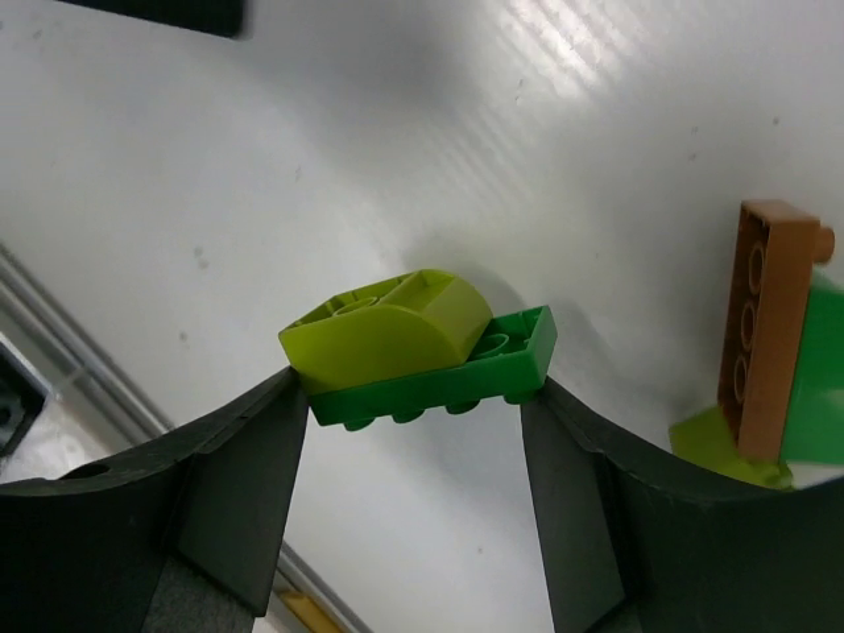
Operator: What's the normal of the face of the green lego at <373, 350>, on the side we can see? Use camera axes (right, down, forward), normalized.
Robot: [-0.32, 0.33, -0.89]
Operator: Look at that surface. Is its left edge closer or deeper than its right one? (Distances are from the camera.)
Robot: deeper
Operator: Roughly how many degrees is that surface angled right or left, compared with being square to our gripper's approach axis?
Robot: 19° left
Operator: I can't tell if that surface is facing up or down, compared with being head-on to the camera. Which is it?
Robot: down
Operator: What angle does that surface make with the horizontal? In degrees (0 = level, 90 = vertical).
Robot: 1°
